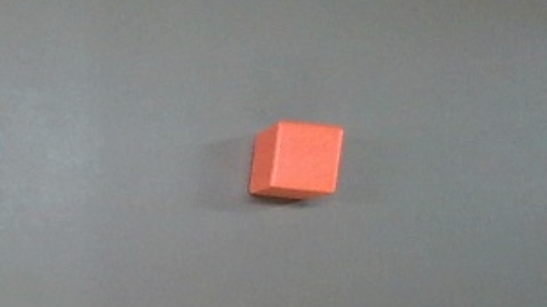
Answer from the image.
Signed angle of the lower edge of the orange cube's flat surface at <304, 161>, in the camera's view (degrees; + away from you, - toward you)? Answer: -5
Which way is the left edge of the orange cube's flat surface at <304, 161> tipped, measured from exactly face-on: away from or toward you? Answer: Toward me.
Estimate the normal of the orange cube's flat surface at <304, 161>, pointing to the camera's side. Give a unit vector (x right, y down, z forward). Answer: [0.33, -0.10, -0.94]
